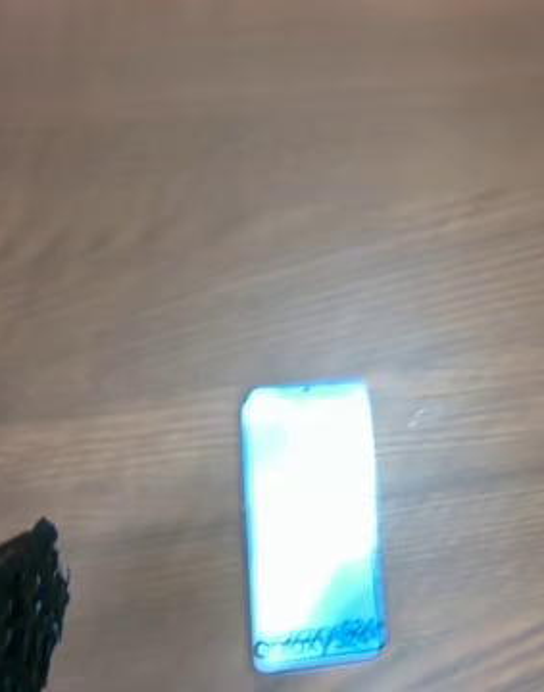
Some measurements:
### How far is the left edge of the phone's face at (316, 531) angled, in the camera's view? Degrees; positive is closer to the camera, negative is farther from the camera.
3

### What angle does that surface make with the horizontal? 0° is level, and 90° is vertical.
1°

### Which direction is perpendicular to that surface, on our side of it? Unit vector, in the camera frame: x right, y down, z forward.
[-0.01, -0.27, -0.96]

